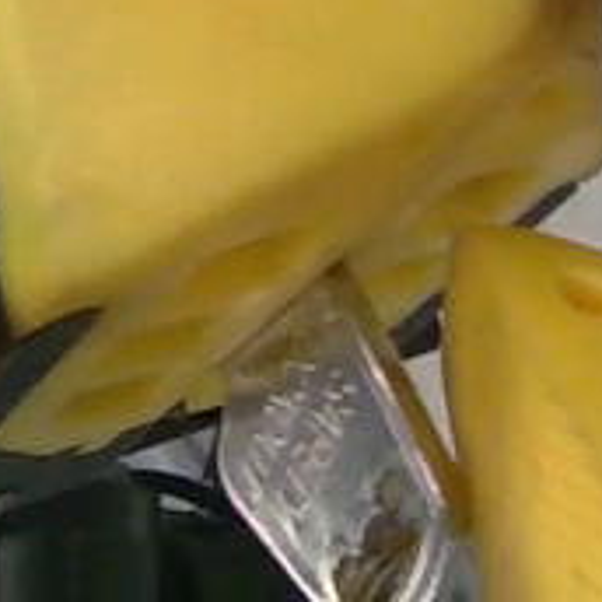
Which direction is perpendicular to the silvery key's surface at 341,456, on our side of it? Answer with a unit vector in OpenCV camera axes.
x=-0.74, y=0.09, z=-0.67
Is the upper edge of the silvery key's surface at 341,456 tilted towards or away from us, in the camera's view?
towards us
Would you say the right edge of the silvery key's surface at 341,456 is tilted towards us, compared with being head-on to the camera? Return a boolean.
true
